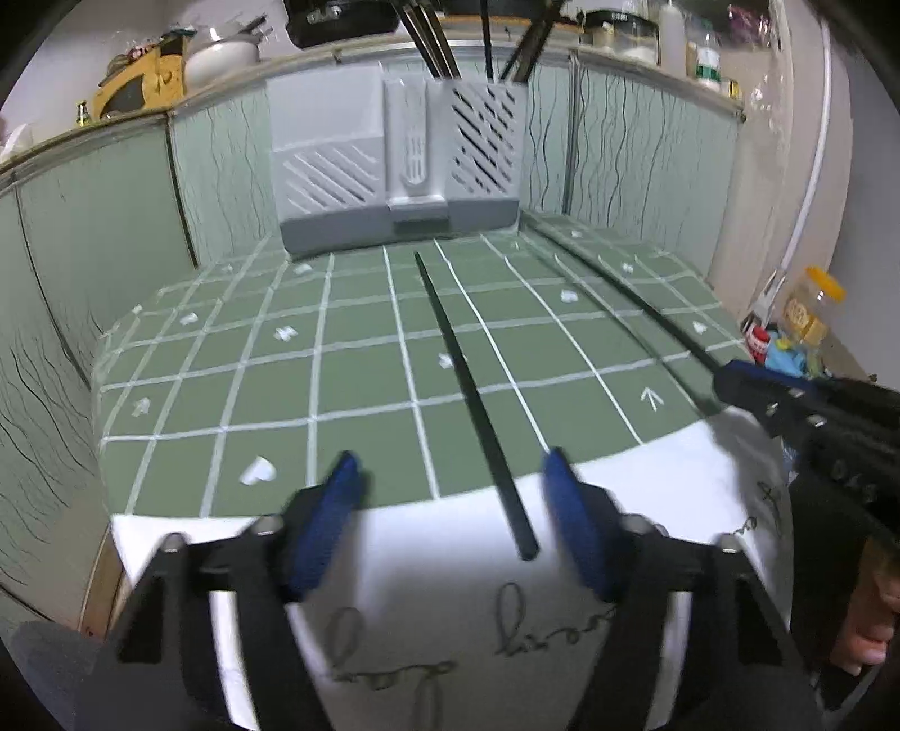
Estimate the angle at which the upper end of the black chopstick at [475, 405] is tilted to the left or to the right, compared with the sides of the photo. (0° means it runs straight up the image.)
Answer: To the left by 21 degrees
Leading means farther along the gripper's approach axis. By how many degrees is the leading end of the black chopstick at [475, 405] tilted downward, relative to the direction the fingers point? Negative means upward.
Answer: -27
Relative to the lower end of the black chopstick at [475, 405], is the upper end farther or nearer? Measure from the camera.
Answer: Farther
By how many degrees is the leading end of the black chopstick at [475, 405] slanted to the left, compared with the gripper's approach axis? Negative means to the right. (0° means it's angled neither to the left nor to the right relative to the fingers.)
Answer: 14
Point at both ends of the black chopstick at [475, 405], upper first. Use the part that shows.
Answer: [416, 251] and [532, 559]
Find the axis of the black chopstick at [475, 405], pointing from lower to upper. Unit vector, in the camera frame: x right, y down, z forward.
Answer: x=-0.22, y=-0.64, z=0.73
